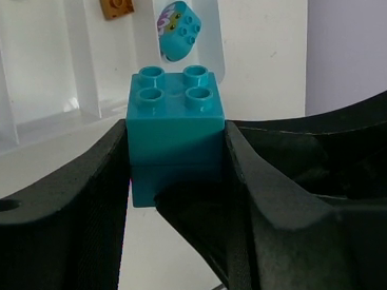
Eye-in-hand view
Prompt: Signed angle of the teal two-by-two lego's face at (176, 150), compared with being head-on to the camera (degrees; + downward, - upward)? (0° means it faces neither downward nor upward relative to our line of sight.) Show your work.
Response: Normal (right, down, forward): x=0.09, y=0.59, z=-0.80
Result: 37

